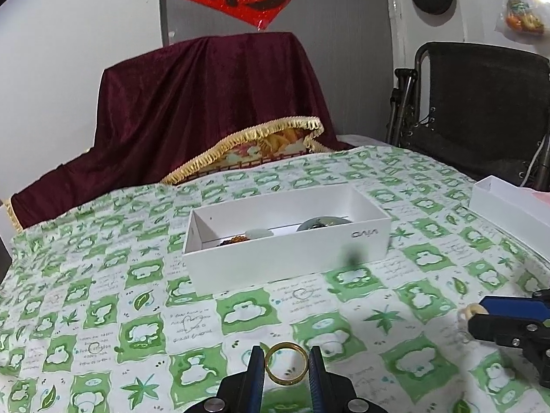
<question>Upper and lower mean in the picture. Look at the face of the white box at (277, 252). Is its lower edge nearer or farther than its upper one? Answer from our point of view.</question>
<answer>Farther.</answer>
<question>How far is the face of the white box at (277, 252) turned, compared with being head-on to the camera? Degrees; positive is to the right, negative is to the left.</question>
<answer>13</answer>
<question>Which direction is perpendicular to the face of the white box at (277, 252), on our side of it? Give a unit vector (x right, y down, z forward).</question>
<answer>x=0.18, y=0.36, z=-0.91</answer>
